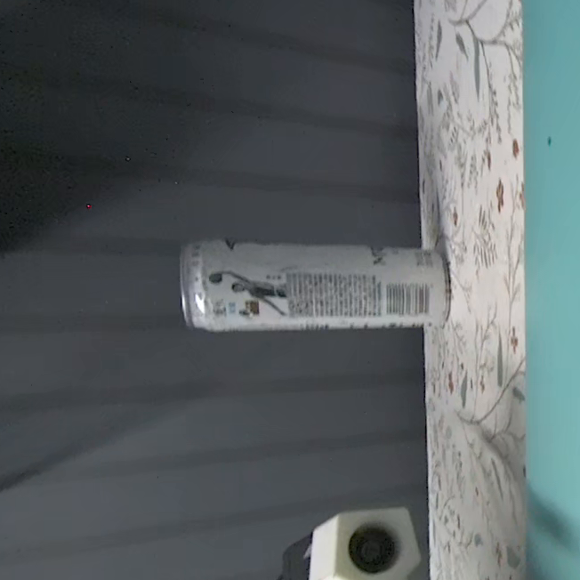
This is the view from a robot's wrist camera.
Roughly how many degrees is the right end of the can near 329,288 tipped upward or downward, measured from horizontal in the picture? 1 deg downward
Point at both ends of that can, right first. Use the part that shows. 449,290 and 181,286
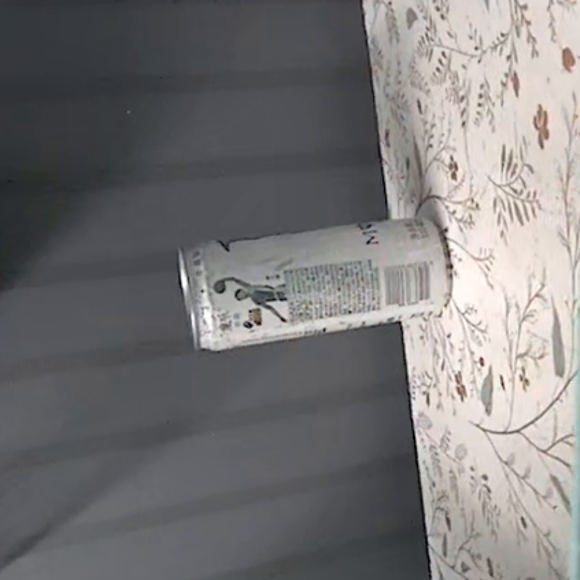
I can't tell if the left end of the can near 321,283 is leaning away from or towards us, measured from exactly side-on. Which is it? Towards us
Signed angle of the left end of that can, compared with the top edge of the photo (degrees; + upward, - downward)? -10
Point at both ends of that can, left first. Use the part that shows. 186,307 and 448,260
